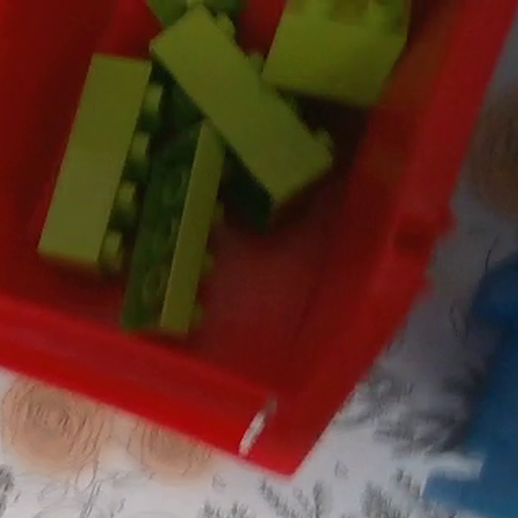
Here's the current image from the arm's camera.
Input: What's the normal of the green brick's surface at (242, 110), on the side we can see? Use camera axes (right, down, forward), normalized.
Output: x=0.06, y=-0.22, z=-0.97
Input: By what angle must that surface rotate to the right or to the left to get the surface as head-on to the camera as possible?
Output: Turn it 1 degree left
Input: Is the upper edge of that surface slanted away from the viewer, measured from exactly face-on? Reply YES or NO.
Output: YES
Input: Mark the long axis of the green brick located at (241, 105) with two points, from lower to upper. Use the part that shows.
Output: (305, 189) and (175, 17)
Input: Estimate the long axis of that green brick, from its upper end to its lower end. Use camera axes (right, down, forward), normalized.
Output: x=0.57, y=0.81, z=-0.15
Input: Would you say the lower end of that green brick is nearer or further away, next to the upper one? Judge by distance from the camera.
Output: Nearer
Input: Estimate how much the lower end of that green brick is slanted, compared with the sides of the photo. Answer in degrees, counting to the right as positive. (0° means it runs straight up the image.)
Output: 37
